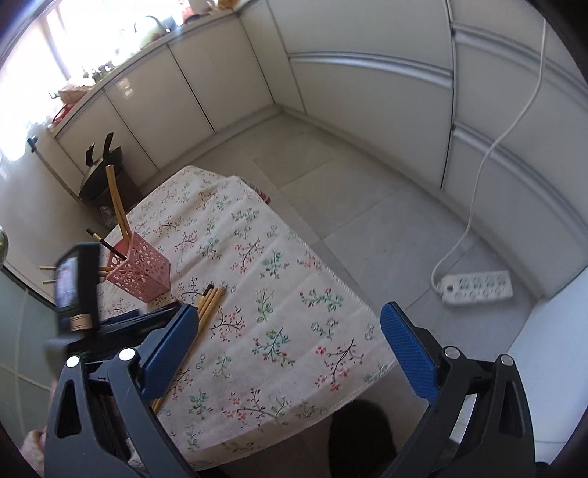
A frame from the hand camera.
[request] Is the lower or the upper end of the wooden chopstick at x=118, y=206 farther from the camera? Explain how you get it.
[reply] Ends: upper x=108, y=165; lower x=131, y=247
Axis, lower to upper (right, down, forward): [0.06, -0.83, -0.55]
Result: lower
